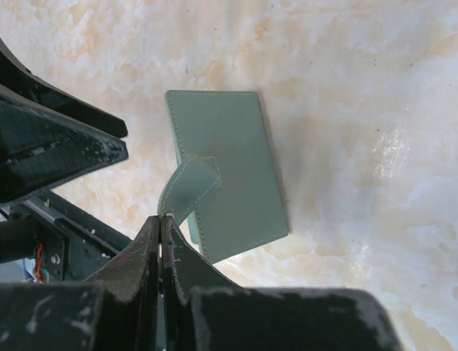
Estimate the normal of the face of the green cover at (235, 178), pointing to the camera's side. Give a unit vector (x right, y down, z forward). x=0.66, y=-0.17, z=-0.73
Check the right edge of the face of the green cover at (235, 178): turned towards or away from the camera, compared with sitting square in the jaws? away from the camera
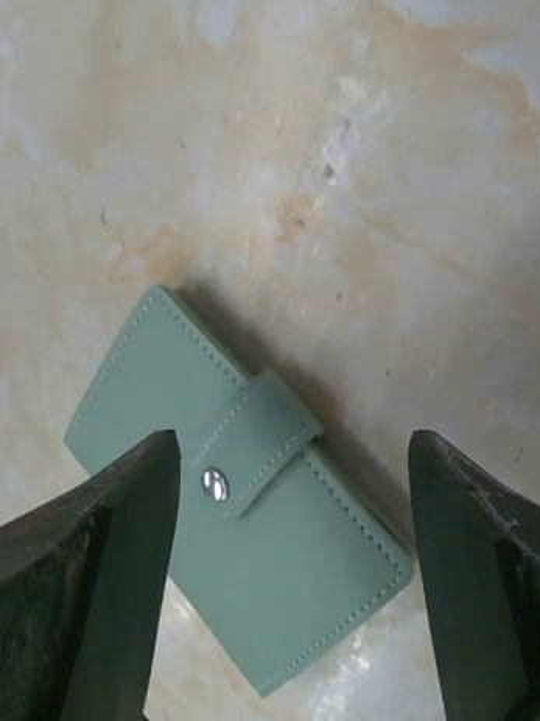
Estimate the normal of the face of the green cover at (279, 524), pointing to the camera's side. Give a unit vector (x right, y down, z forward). x=-0.58, y=0.20, z=-0.79
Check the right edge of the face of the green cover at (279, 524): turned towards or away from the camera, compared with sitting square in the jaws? towards the camera
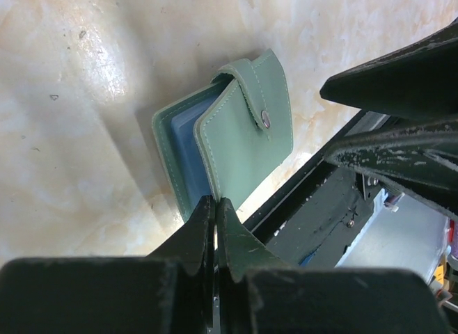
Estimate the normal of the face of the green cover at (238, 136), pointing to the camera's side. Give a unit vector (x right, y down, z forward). x=0.87, y=0.06, z=-0.49
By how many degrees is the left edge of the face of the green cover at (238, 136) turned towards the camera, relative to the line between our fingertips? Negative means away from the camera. 58
